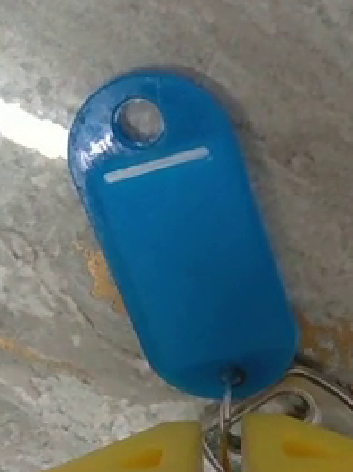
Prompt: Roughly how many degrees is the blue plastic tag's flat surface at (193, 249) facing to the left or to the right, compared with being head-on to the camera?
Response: 1° left.

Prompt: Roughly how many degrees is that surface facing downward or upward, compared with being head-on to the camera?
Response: 25° down.

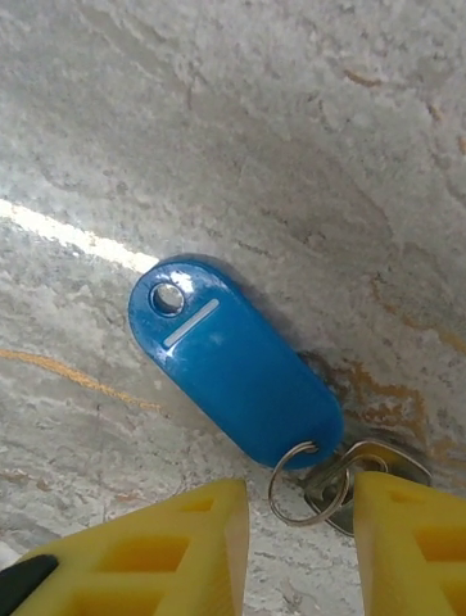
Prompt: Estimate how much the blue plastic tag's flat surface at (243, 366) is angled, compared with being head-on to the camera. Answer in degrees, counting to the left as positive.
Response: 12

